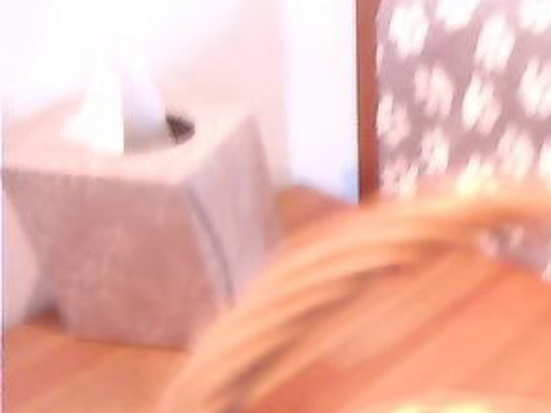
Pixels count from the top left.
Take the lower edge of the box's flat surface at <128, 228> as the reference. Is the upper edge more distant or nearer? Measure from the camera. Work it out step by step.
Normal (right, down, forward): (-0.41, 0.51, -0.76)
Result: Nearer.
